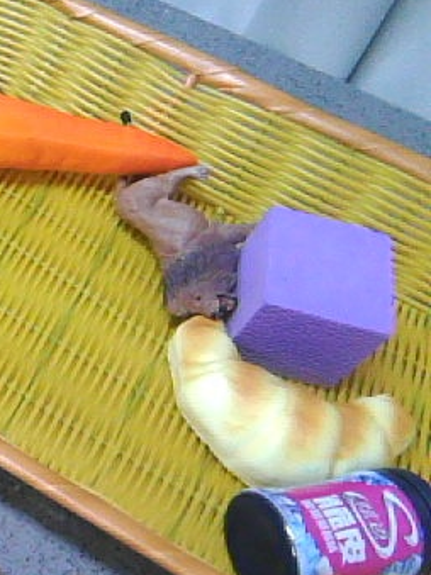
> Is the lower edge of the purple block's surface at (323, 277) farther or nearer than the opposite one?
Nearer.
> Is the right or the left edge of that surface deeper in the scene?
Right.
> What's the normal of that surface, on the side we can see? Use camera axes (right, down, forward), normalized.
[0.35, -0.53, -0.77]
